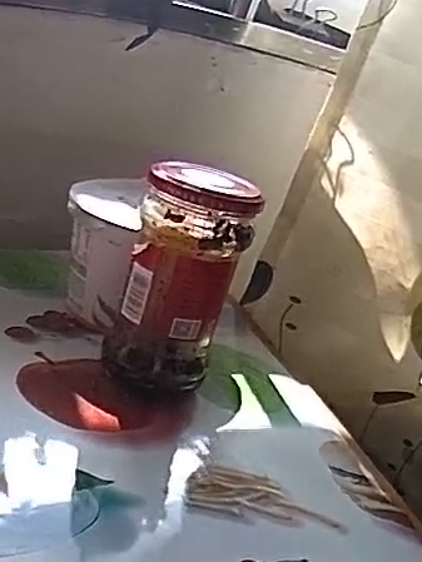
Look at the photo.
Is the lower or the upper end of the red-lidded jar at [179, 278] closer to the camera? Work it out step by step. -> Ends: upper [211, 167]; lower [149, 390]
Axis, lower to upper (right, down, forward): [0.26, -0.91, -0.33]
Result: The upper end.
